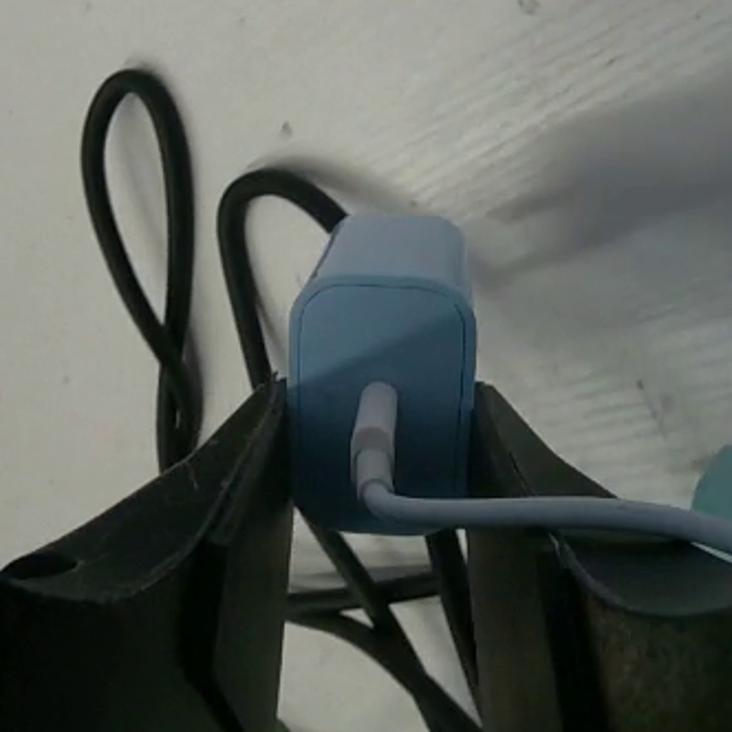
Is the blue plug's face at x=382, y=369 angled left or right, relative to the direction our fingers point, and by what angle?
4° left.
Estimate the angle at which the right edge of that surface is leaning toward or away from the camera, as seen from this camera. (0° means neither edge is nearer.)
4° toward the camera.
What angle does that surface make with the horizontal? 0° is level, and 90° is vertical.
35°.
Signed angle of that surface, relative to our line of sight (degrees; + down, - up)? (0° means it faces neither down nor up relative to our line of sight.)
21
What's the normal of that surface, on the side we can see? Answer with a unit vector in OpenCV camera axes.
x=-0.09, y=0.35, z=-0.93
